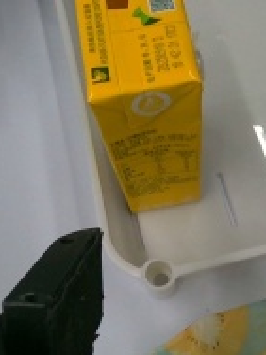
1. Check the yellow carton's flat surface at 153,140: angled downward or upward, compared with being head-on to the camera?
Downward.
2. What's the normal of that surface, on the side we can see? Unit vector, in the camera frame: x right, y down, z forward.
(0.15, 0.86, -0.48)
